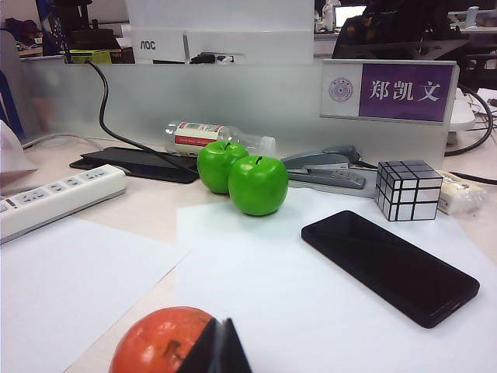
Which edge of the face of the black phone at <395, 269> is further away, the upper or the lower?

Upper

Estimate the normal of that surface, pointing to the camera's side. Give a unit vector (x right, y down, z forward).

x=-0.07, y=-0.89, z=-0.45

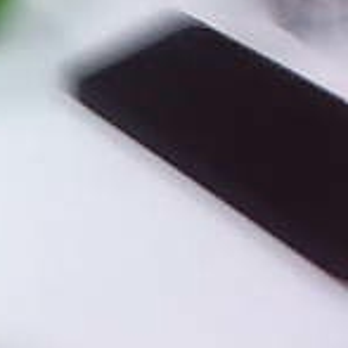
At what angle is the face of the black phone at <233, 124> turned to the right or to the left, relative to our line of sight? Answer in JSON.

{"direction": "right", "degrees": 4}

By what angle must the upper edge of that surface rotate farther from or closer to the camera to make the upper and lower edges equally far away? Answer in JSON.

{"turn": "closer", "degrees": 48}

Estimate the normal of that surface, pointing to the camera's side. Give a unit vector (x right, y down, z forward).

x=0.03, y=-0.72, z=-0.70

